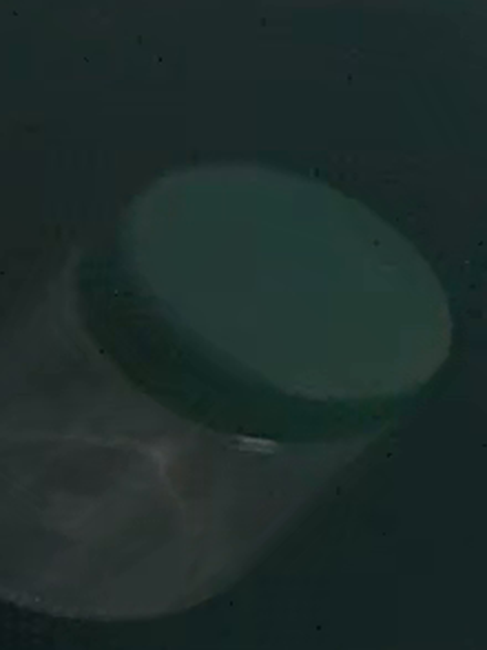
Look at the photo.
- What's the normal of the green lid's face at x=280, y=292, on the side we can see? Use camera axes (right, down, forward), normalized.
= (0.45, -0.57, -0.69)
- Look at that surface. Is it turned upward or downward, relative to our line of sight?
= Upward.
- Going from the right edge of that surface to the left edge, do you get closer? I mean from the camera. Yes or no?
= Yes.
